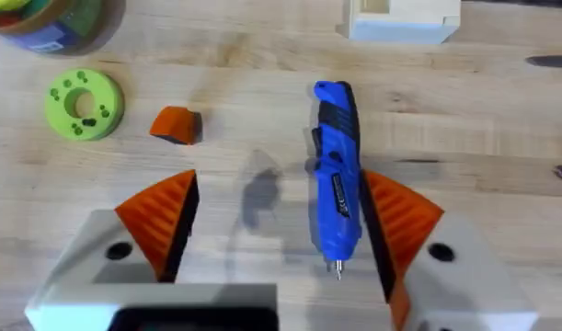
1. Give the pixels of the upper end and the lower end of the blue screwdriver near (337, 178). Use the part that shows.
(336, 80) and (339, 279)
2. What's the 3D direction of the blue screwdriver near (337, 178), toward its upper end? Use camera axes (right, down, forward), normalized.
(0.00, -1.00, 0.09)
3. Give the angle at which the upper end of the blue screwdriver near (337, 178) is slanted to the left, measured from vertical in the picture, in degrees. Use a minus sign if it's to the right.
1
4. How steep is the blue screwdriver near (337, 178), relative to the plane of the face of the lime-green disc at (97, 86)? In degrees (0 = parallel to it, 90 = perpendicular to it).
3°.
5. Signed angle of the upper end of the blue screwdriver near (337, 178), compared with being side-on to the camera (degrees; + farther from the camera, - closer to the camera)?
3
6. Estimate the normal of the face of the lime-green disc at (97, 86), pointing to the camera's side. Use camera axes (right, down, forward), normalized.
(0.01, -0.05, -1.00)
